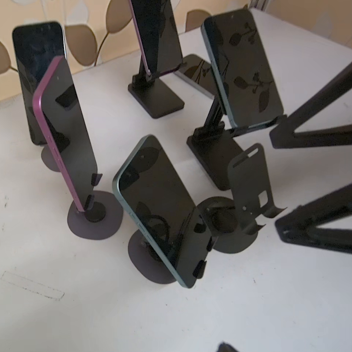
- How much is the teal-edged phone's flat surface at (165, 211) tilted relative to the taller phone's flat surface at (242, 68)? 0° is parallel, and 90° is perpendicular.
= 33°.
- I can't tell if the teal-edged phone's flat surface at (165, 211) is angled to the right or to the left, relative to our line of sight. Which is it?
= Right.
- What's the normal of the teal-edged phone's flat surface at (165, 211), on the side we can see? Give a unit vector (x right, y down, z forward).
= x=0.81, y=-0.12, z=-0.57
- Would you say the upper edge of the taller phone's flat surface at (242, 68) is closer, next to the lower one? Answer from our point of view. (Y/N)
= N
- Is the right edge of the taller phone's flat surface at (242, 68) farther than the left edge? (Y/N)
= Y
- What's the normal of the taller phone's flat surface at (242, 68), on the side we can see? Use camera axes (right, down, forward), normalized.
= x=0.36, y=-0.22, z=-0.91
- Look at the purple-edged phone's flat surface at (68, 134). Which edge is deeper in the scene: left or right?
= Right.
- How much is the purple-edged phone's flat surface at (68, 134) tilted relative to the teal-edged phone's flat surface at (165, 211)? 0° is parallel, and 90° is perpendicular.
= 36°.
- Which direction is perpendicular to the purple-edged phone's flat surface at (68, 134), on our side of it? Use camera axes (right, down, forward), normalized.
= x=1.00, y=0.04, z=-0.01
